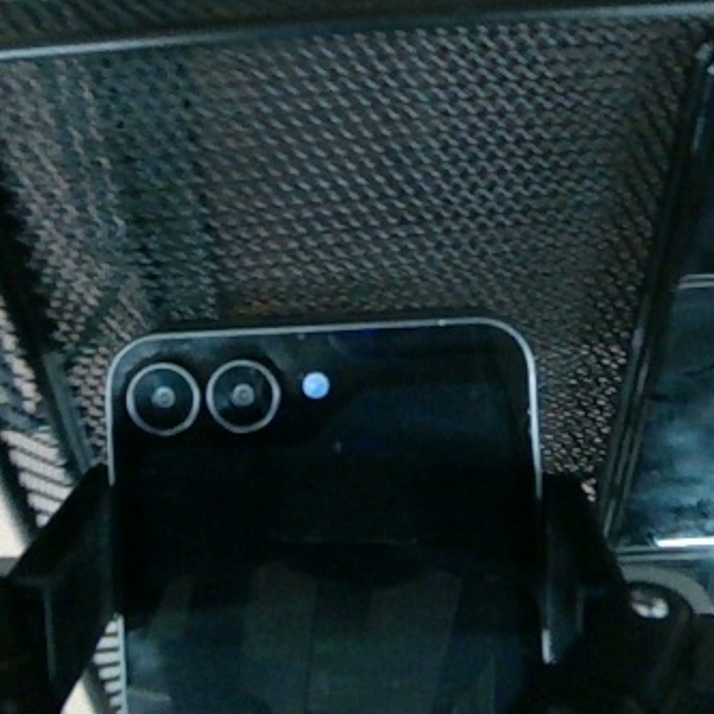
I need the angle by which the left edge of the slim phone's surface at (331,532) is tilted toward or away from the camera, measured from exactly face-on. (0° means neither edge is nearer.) 3° away
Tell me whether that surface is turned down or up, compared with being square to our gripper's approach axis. Up
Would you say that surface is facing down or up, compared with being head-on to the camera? Down
